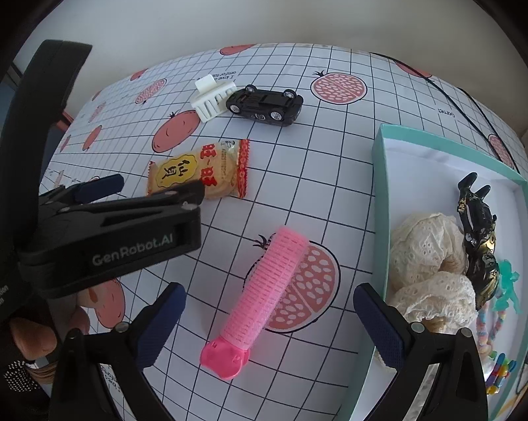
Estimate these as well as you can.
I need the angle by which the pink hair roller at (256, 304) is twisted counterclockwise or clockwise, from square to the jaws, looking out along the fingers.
31° CW.
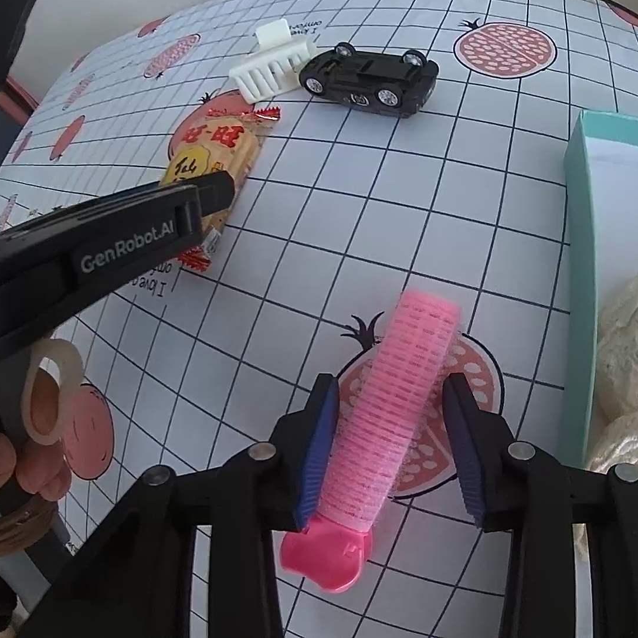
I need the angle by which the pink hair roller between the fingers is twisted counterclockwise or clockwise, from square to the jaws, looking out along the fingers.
25° CW.
